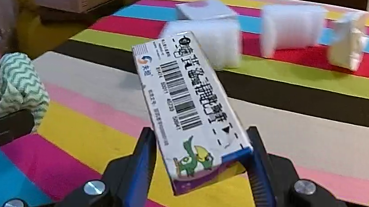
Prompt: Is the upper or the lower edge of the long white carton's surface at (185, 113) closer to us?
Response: The lower edge.

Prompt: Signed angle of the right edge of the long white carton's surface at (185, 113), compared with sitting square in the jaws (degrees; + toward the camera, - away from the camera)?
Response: 5

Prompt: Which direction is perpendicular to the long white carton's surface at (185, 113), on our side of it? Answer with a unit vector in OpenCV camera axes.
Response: [-0.12, -0.56, -0.82]

